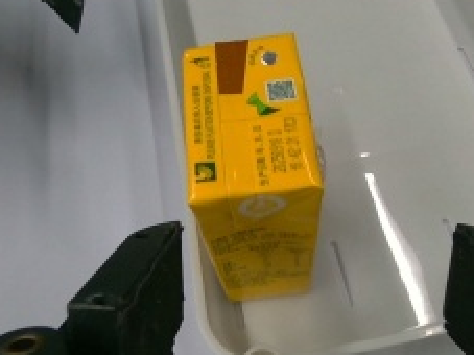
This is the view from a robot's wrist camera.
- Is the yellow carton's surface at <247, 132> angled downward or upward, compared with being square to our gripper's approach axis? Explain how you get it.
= Normal (right, down, forward): [-0.09, -0.50, -0.86]
Fingers: [0.07, -0.22, 0.97]
Result: Upward
